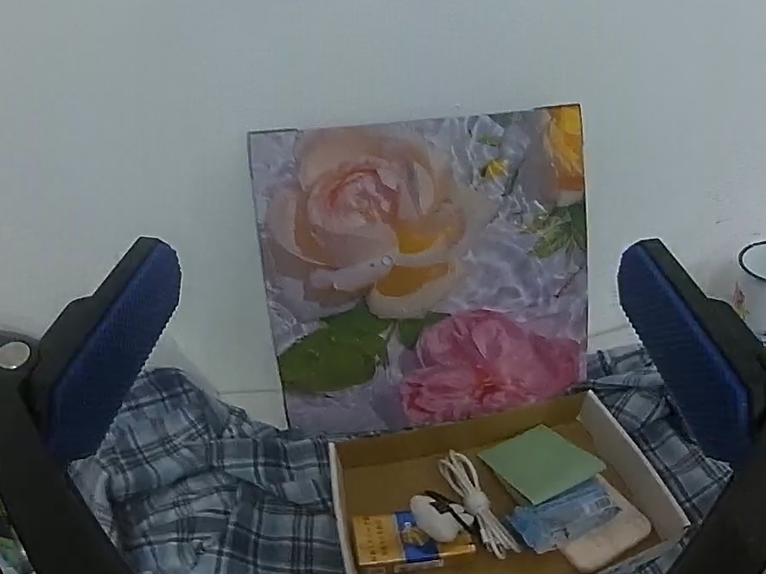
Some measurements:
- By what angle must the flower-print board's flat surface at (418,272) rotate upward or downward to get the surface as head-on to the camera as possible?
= Turn it 16 deg upward.
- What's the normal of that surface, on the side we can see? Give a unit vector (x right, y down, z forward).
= [0.06, 0.30, -0.95]
